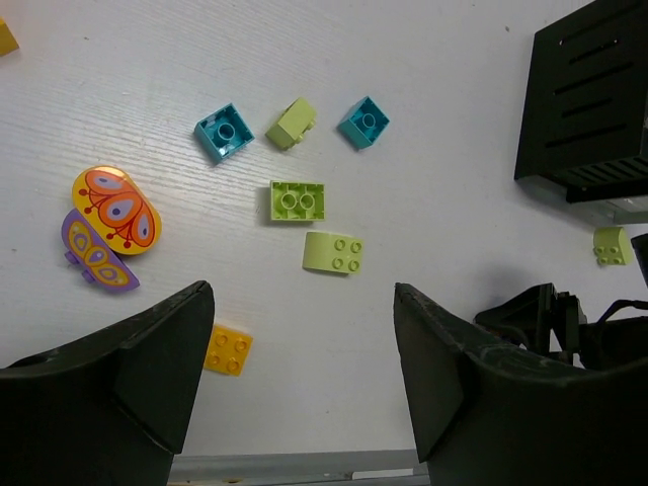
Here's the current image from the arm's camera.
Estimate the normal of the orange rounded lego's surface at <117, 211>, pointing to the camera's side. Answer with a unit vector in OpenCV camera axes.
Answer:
[0.44, -0.01, -0.90]
